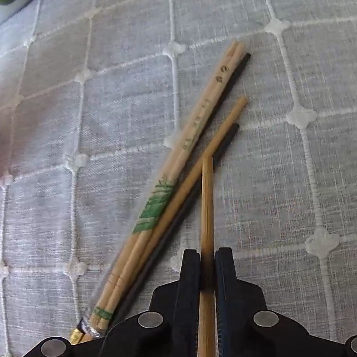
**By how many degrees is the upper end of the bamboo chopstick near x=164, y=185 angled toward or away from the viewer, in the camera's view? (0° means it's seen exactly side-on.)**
7° away

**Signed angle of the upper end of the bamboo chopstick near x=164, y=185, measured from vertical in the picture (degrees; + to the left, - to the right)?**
-26

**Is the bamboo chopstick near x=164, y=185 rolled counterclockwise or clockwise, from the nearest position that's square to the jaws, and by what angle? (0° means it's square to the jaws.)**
28° CW

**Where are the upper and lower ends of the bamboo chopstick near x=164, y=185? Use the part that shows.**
x=239, y=41 and x=95, y=331

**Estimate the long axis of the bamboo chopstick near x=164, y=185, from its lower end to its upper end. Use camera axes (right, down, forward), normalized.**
x=0.44, y=-0.89, z=0.13

